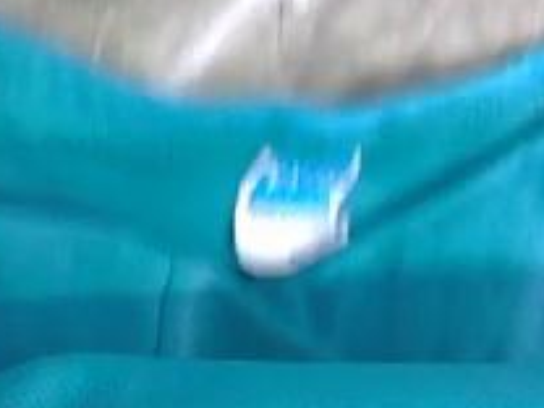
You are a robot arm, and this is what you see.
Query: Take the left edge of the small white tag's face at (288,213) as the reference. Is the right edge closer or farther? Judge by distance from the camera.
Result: farther
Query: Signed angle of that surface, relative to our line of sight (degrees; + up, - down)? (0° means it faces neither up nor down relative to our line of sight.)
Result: -13
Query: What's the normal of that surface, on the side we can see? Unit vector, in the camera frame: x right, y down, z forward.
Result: x=0.64, y=0.17, z=-0.75
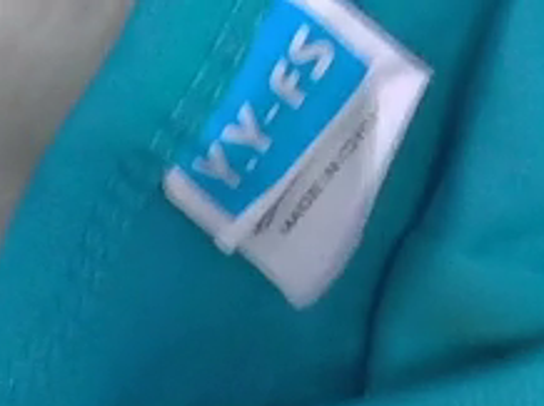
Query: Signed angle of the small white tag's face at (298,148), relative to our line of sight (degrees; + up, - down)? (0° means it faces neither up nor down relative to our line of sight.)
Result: -10
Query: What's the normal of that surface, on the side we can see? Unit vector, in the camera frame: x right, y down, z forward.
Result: x=0.17, y=0.22, z=-0.96
